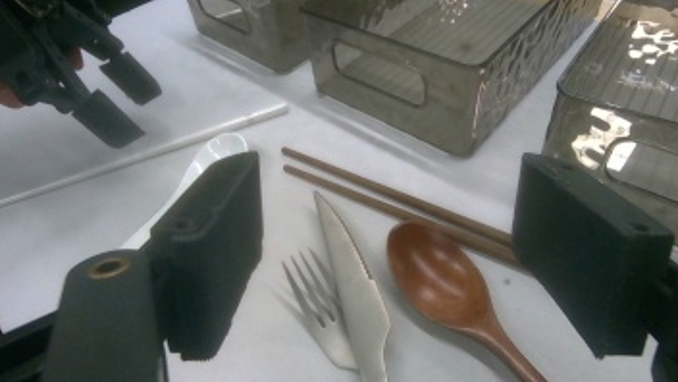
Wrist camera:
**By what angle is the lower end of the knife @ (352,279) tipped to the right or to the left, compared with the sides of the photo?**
right by 18 degrees

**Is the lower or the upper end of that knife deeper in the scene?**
upper

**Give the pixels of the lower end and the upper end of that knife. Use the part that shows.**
(385,380) and (322,189)

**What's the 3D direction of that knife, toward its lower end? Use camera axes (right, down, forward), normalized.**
(0.27, 0.73, -0.62)

